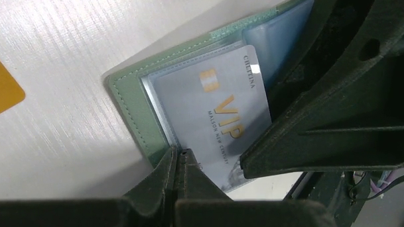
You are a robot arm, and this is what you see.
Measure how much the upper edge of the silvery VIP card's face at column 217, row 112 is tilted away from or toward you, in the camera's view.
20 degrees toward.
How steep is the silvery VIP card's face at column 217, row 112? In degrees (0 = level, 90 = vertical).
35 degrees.
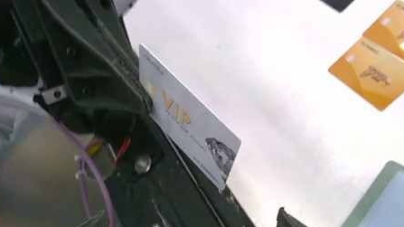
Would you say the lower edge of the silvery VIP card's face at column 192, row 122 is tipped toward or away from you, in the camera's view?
Away.
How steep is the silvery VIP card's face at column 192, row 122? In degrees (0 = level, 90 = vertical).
52 degrees.
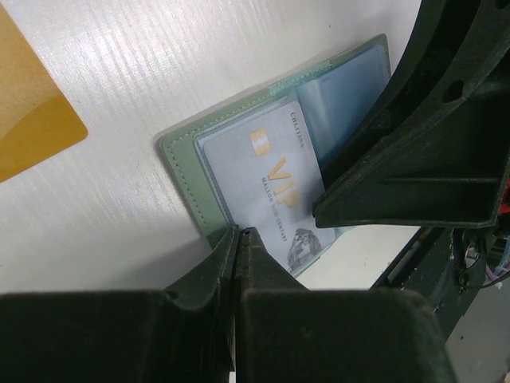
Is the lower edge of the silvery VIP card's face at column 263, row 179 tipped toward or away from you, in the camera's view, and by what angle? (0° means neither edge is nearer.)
5 degrees away.
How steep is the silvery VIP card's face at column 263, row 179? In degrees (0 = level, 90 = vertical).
4 degrees.
